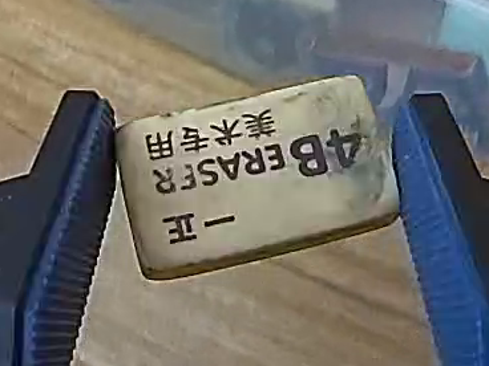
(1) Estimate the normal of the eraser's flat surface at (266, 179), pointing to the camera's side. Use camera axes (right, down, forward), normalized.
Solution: x=0.02, y=-0.22, z=-0.97
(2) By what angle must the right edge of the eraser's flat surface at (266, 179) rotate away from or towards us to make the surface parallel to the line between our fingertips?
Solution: Turn it 1° towards us
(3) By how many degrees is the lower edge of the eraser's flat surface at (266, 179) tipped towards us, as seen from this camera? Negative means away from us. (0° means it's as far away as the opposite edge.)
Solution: 13
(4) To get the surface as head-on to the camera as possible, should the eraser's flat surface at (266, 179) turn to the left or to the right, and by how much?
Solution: Turn it 3° to the left
